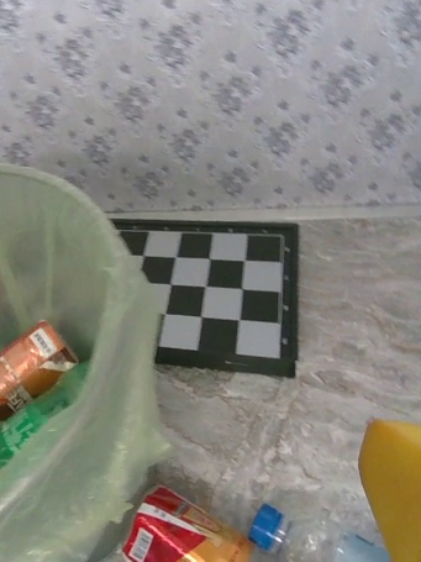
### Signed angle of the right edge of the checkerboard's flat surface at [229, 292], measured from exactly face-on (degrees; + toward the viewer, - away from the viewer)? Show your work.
Normal (right, down, forward): (-0.06, -0.58, -0.81)
Result: 2

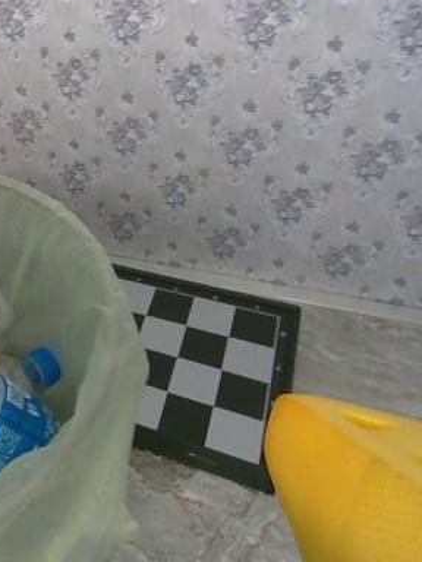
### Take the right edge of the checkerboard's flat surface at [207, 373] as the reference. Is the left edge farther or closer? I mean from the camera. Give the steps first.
Normal (right, down, forward): (0.11, -0.68, -0.73)
Result: Closer.

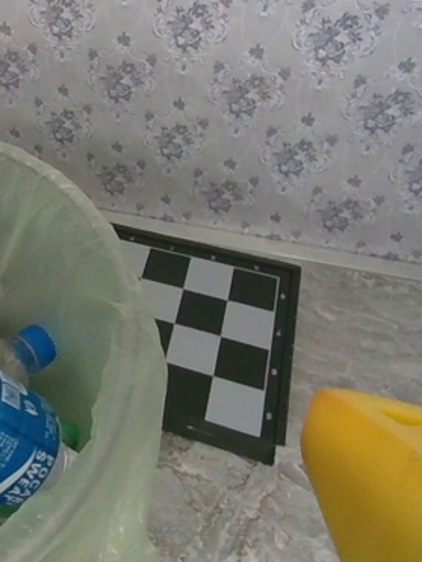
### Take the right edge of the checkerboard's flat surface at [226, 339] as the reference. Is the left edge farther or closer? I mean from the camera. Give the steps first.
Normal (right, down, forward): (0.16, -0.60, -0.79)
Result: Closer.

